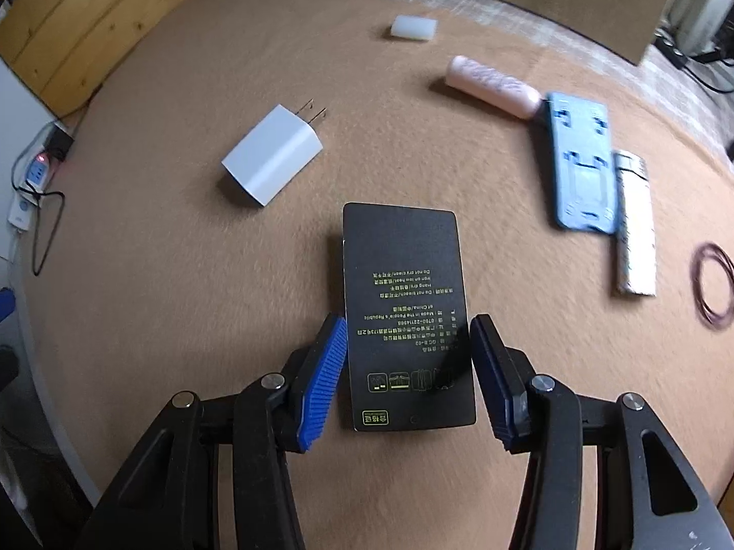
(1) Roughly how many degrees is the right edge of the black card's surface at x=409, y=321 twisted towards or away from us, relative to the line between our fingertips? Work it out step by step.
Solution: Normal (right, down, forward): (-0.14, -0.20, -0.97)
Line between the fingertips: (0.99, 0.01, -0.12)
Result: 1 deg towards
